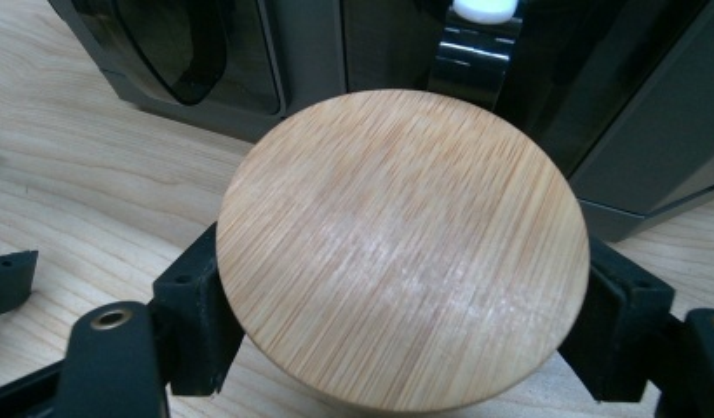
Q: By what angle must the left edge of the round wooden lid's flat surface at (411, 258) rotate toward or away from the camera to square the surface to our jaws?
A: Turn it toward the camera by 1°
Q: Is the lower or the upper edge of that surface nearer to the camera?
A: Lower
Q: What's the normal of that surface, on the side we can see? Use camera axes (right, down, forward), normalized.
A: (0.00, -0.52, -0.85)
